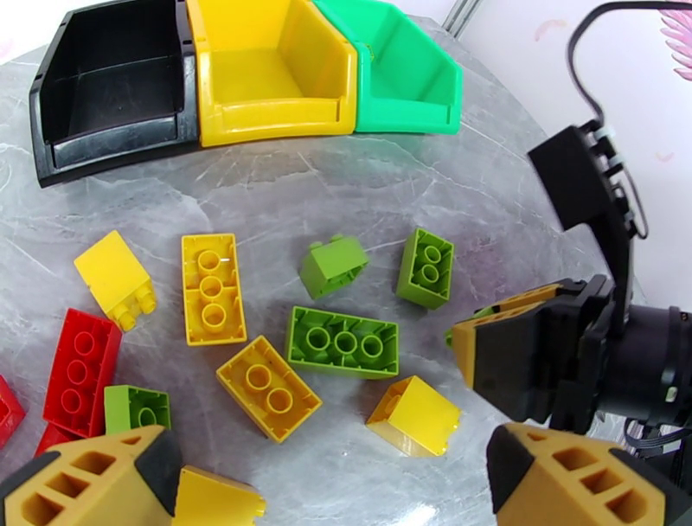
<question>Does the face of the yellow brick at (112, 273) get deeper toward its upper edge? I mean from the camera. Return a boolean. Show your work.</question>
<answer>Normal (right, down, forward): (0.34, -0.45, -0.83)
Result: True</answer>
